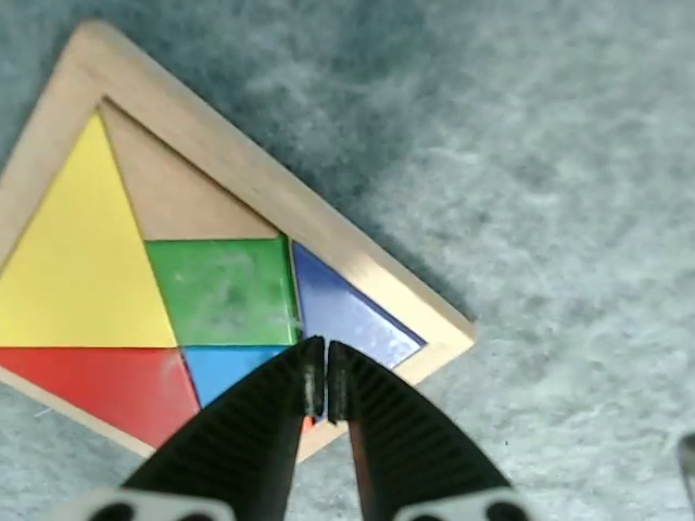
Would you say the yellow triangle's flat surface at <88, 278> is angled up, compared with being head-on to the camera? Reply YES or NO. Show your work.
Normal (right, down, forward): x=0.02, y=0.52, z=-0.85
Result: NO
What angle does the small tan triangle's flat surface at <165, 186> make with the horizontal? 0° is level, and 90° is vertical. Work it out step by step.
Normal (right, down, forward): x=-0.06, y=0.58, z=-0.81
Up: x=-0.09, y=0.54, z=-0.83
Result: 3 degrees.
